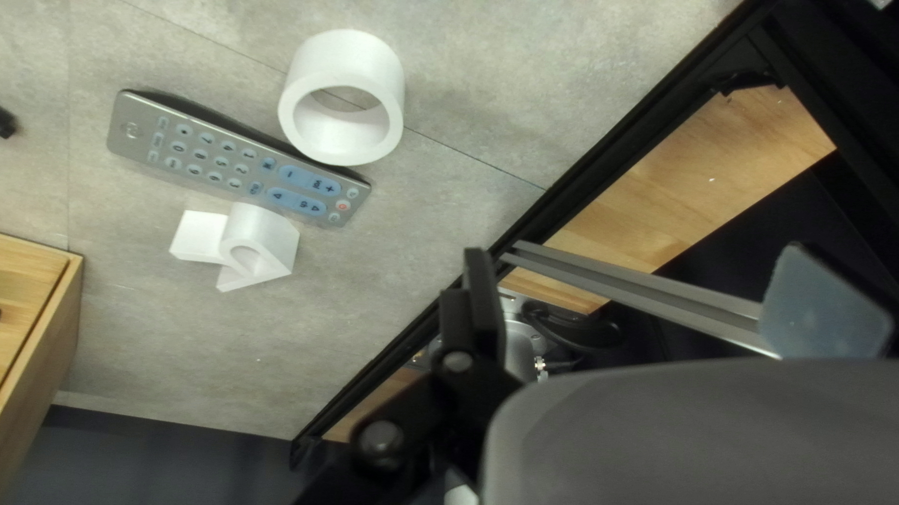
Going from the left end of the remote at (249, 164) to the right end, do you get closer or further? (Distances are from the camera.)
further
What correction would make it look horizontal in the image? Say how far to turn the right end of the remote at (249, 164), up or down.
turn it 22° up
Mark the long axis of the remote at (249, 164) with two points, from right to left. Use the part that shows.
(363, 210) and (112, 108)
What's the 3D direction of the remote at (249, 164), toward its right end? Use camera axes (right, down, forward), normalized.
x=0.80, y=0.32, z=0.52
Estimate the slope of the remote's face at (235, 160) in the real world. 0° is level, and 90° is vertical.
5°
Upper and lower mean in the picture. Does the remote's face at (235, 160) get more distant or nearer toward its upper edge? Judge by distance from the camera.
nearer
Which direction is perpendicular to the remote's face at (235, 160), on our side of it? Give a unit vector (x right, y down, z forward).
x=0.11, y=0.78, z=-0.62
